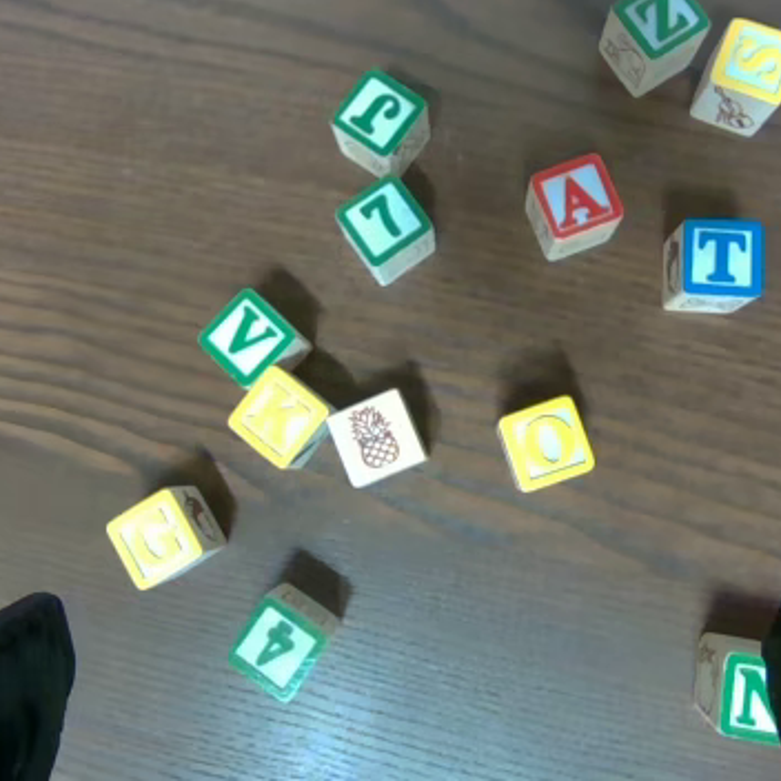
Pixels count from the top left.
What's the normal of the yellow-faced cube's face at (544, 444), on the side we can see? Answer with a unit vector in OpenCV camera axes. x=-0.11, y=-0.08, z=-0.99
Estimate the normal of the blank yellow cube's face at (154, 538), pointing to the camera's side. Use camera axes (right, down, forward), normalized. x=-0.10, y=-0.09, z=-0.99
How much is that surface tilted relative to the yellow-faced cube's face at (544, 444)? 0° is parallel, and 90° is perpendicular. 1°
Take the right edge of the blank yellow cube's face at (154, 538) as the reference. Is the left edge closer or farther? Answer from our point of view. farther
